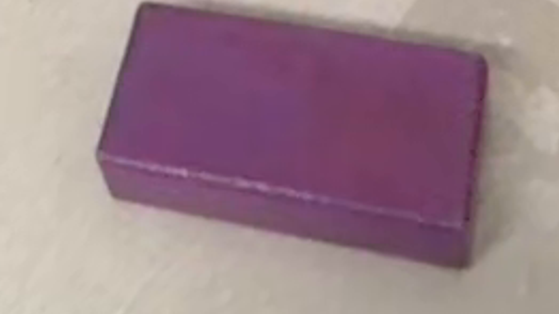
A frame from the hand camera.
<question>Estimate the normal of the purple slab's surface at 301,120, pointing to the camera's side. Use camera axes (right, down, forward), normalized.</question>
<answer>[-0.08, -0.43, -0.90]</answer>
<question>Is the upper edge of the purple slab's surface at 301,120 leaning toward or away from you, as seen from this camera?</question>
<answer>Away.</answer>
